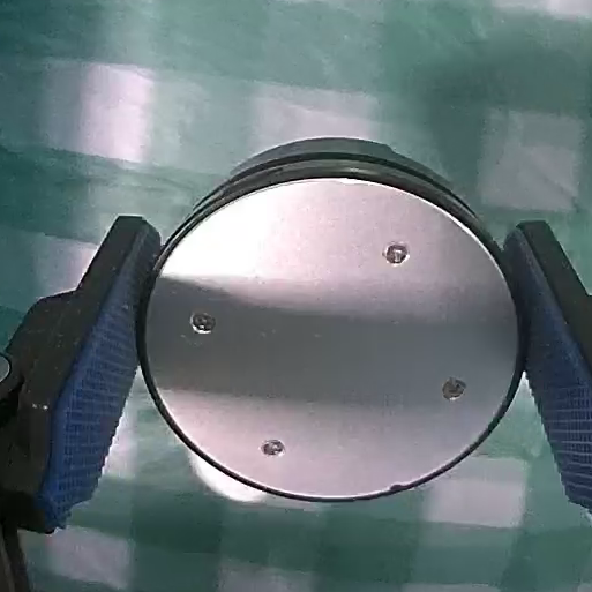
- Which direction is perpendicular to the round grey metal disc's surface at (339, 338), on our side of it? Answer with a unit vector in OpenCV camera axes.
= x=-0.06, y=0.35, z=-0.94
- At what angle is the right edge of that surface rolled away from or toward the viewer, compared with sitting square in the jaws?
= toward by 1°
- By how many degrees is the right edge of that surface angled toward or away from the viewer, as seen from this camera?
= 0°
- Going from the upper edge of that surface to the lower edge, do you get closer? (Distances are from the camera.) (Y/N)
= N
